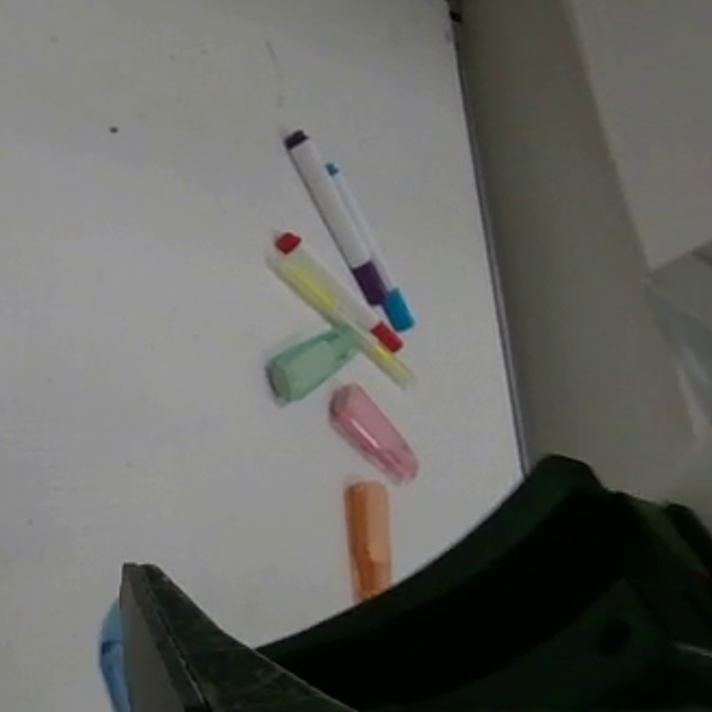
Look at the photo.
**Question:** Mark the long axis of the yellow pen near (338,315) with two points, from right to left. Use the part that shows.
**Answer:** (410,383) and (267,249)

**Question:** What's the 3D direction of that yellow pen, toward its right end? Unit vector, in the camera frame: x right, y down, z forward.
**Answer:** (0.54, 0.52, 0.66)

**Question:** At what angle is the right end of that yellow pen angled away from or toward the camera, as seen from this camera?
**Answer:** 39° away from the camera

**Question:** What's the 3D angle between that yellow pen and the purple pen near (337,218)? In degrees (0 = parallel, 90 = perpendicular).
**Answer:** 24°

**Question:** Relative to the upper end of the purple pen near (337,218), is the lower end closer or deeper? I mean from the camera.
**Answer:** Deeper

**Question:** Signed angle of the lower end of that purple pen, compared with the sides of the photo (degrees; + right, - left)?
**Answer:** 27

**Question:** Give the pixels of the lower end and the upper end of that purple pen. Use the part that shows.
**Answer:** (382,306) and (290,128)

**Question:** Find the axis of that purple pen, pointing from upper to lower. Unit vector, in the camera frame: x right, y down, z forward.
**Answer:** (0.43, 0.81, 0.39)

